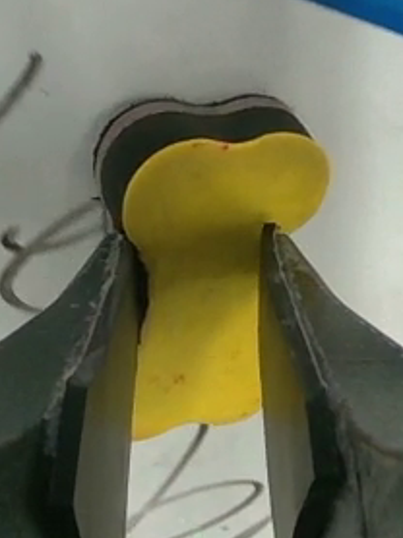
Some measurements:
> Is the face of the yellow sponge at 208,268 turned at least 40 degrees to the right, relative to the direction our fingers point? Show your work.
Normal (right, down, forward): (0.32, 0.55, -0.77)
Fingers: (0.01, -0.85, 0.52)
Result: No.
